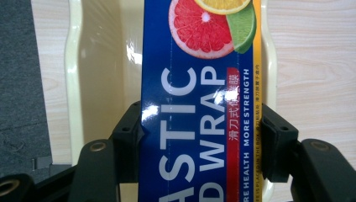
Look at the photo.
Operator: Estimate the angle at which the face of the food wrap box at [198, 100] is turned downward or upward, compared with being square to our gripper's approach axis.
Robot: Up by 22°
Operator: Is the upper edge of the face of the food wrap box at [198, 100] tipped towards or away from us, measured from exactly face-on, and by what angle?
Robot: Away by 5°
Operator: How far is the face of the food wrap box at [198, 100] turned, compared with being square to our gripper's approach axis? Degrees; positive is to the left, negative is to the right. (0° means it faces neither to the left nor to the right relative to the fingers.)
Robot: -1
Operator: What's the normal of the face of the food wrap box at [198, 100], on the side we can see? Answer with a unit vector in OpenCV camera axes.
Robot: [0.02, -0.08, -1.00]
